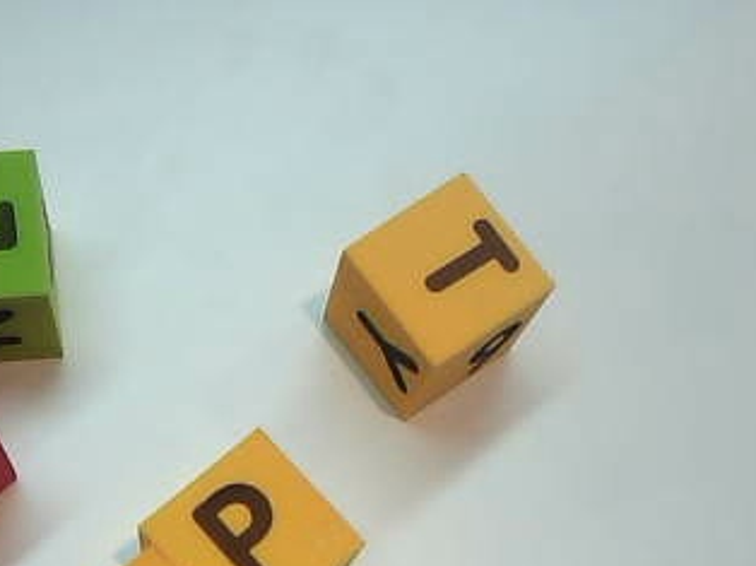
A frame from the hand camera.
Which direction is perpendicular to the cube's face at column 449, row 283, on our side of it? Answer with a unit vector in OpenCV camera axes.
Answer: [0.17, -0.45, -0.88]
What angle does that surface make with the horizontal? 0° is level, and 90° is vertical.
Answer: 0°
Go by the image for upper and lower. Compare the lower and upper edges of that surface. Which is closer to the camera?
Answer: the lower edge
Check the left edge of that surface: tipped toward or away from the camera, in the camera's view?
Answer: toward the camera
